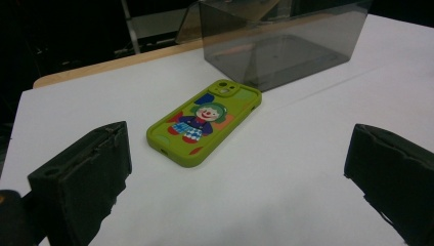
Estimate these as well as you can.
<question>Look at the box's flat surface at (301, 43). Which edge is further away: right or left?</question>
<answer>right</answer>
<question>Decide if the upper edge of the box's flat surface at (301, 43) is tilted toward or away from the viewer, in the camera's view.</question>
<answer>toward</answer>
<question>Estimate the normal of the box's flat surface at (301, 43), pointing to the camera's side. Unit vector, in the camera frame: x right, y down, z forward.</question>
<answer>x=0.49, y=0.54, z=-0.68</answer>
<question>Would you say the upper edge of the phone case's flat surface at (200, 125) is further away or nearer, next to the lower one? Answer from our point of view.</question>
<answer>further away</answer>
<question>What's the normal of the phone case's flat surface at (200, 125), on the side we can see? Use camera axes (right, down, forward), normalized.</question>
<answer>x=-0.03, y=-0.77, z=-0.64</answer>
